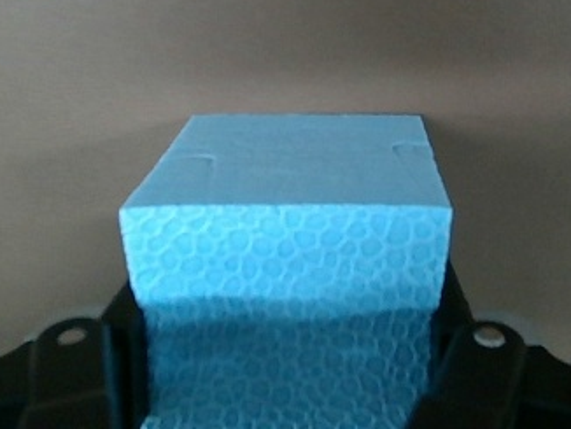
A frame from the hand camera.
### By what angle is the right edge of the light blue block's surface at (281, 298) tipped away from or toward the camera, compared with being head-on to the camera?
toward by 3°

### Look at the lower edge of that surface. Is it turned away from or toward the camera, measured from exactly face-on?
away

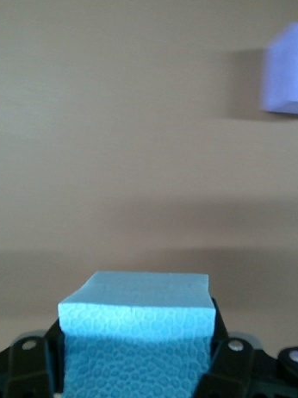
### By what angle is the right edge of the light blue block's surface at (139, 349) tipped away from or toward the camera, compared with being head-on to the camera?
toward by 7°

